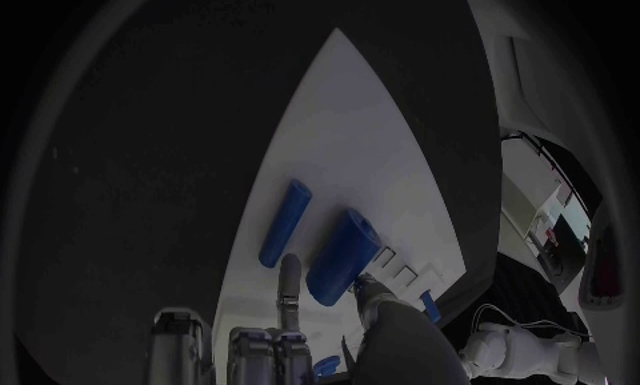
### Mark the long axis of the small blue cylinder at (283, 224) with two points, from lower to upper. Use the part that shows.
(263, 264) and (304, 185)

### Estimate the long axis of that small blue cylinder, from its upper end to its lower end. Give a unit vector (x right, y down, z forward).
[-0.59, 0.77, 0.23]

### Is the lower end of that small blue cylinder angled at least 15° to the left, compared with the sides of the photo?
yes

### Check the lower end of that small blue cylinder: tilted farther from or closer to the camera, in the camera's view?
farther

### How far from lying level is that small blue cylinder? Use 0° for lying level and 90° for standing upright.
2°

